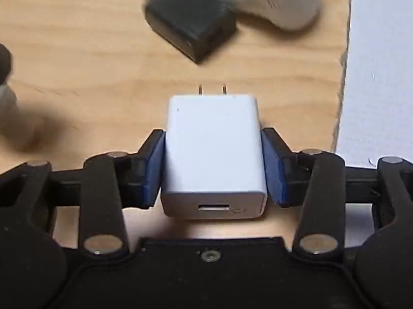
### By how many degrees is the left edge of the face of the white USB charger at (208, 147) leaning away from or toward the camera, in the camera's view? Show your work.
Normal (right, down, forward): [-0.04, -0.54, -0.84]
Result: Away from the camera by 2 degrees

